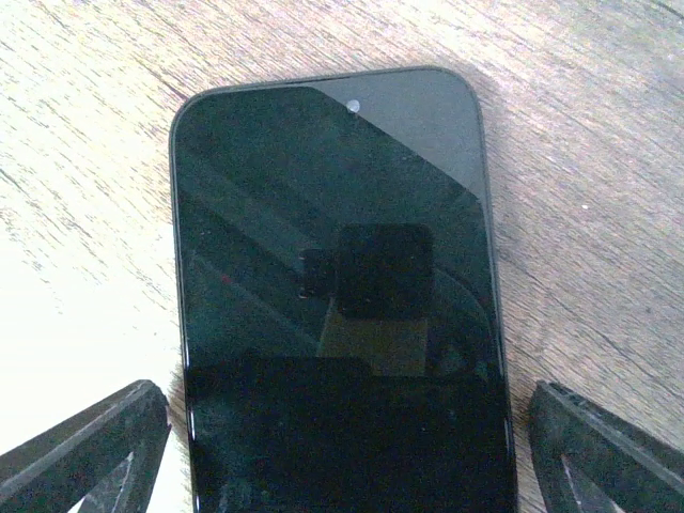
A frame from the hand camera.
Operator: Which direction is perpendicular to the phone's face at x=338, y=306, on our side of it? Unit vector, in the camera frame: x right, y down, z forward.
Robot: (-0.02, -0.06, -1.00)
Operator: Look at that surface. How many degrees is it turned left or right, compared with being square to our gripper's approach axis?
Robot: 1 degree left
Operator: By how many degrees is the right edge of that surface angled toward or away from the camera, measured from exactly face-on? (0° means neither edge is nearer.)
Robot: 2 degrees toward the camera
